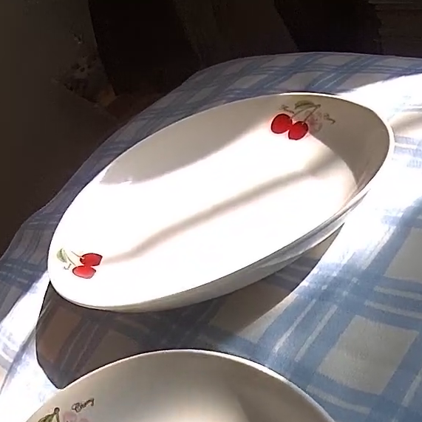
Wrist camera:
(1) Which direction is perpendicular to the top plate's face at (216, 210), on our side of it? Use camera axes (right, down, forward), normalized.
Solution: [-0.39, -0.73, -0.55]
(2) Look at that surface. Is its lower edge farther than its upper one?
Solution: No.
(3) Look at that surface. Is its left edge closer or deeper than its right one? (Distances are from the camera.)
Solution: Deeper.
